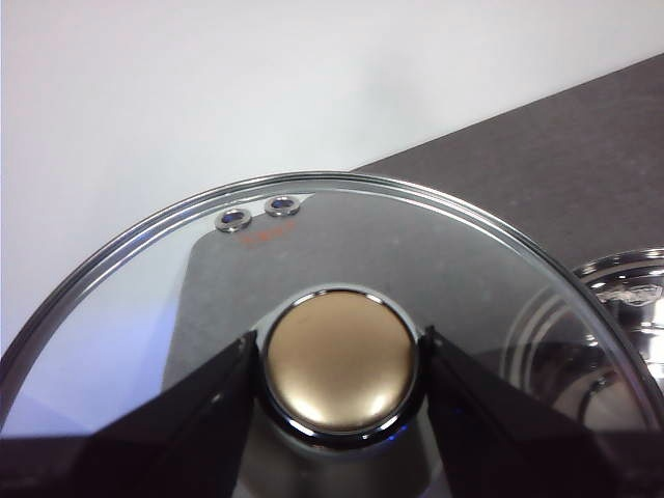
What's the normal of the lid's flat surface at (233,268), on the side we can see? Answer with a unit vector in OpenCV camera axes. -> [0.01, -0.52, -0.85]
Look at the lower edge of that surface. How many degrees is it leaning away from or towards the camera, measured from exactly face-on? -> Towards by 30 deg
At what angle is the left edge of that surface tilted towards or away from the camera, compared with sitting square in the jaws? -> Towards by 2 deg
